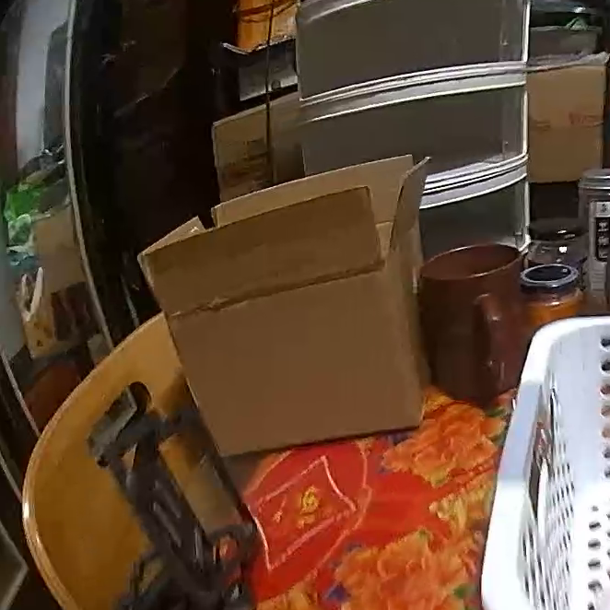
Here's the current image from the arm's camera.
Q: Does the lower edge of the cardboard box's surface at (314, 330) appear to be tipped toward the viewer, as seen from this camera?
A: nope
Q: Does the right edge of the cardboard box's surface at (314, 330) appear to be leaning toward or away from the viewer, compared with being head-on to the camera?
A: toward the viewer
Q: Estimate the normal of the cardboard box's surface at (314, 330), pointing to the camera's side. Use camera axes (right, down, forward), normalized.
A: (-0.29, 0.43, -0.85)
